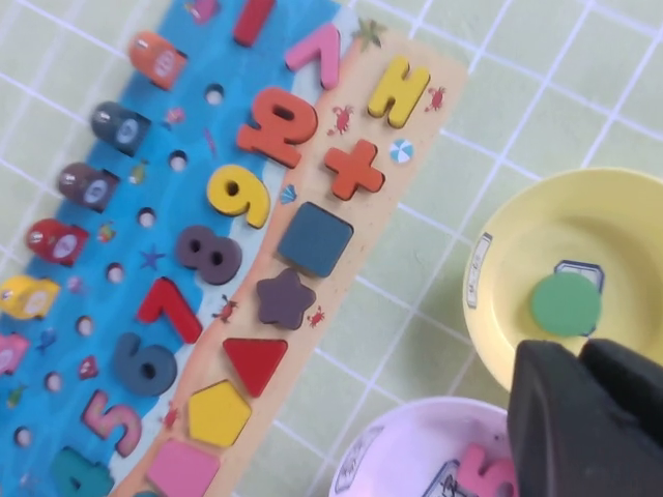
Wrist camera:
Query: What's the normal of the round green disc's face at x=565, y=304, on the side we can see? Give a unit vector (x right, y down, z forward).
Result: (-0.23, -0.13, -0.96)
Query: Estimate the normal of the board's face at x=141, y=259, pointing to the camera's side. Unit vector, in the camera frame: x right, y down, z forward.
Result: (-0.20, -0.13, -0.97)
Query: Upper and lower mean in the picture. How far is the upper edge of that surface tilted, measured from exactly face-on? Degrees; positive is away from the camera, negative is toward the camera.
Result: 7
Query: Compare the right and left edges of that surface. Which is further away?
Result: Left
